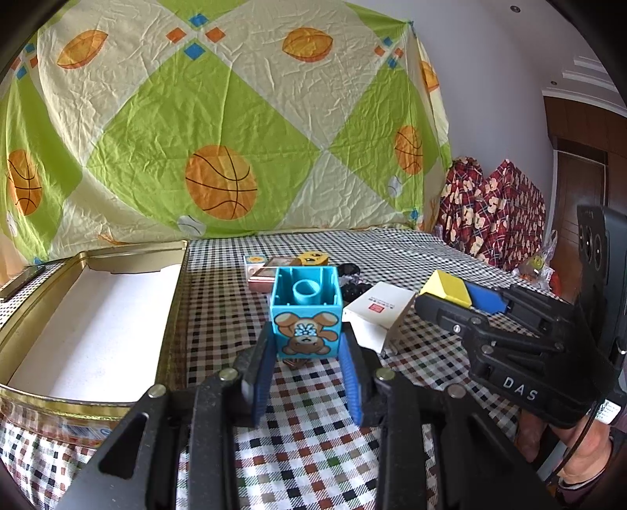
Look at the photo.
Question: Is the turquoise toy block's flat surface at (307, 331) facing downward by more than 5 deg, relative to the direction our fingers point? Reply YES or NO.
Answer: YES

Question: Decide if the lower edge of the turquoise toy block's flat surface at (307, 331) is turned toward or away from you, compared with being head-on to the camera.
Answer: Away

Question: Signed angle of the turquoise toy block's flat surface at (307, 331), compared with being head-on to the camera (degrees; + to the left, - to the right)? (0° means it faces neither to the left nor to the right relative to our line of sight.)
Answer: 0

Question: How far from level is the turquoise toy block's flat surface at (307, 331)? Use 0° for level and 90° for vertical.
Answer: 82 deg

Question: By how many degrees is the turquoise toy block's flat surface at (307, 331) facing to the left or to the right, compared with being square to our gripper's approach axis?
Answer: 0 deg

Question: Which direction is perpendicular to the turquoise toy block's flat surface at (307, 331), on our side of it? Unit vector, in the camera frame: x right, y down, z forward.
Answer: (0.03, 0.45, -0.89)

